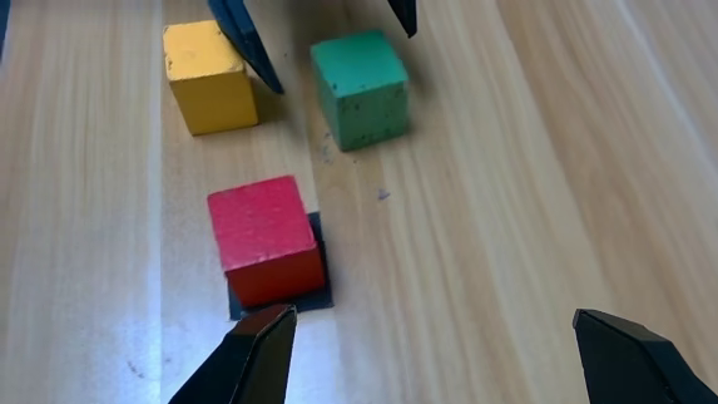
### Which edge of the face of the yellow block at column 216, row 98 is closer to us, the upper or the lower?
the upper edge

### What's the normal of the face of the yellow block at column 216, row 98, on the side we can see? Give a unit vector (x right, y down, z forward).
[0.28, 0.72, -0.63]

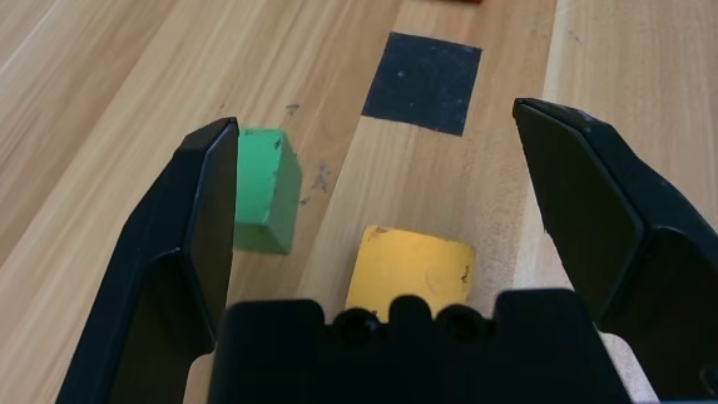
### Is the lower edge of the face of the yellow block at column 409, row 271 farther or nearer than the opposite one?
nearer

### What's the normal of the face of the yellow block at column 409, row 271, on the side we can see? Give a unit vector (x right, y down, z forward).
[-0.07, -0.38, -0.92]

